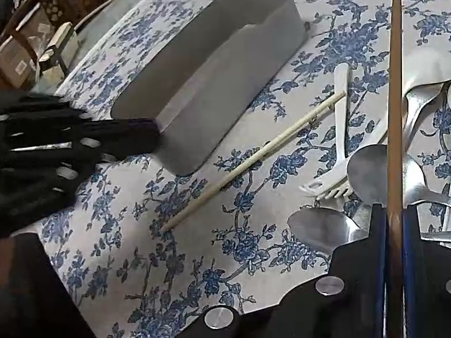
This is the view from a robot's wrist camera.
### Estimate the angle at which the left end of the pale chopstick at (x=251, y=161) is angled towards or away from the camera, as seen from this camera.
Away from the camera by 5°

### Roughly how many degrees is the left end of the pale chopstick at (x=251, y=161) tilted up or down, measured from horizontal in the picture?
Down by 37°

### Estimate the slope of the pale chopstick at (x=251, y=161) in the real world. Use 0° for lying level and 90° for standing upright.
1°

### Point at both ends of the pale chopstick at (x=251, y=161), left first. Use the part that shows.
(x=161, y=232) and (x=345, y=92)

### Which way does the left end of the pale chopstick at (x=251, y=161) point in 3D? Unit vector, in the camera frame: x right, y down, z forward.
(-0.79, 0.59, 0.15)

